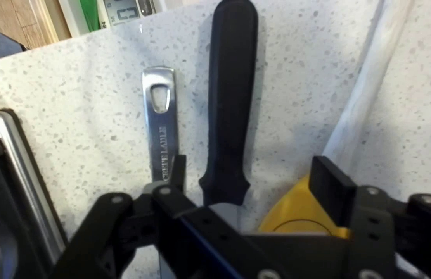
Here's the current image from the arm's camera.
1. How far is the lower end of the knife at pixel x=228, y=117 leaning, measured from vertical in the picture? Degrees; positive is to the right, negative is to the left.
-5
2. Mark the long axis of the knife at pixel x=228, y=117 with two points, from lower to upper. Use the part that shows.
x=219, y=227 and x=238, y=0
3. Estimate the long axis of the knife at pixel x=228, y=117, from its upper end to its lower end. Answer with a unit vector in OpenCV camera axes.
[-0.08, 0.99, 0.12]
